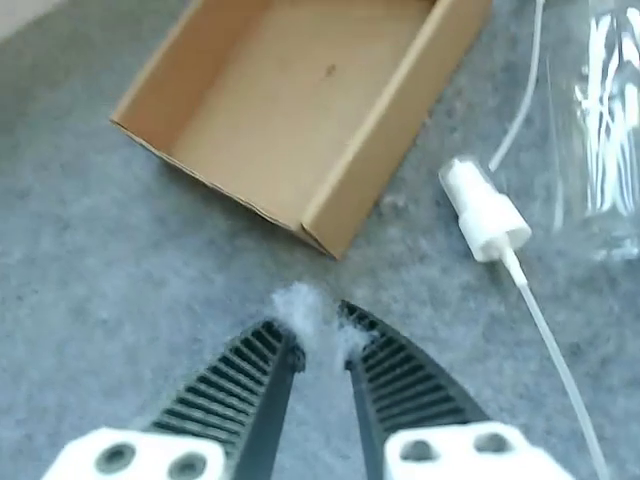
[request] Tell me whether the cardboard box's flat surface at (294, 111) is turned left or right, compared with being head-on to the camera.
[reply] left
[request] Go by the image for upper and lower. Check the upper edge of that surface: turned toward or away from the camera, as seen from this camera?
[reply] away
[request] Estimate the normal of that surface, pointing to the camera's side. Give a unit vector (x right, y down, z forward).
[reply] [-0.40, -0.31, -0.87]
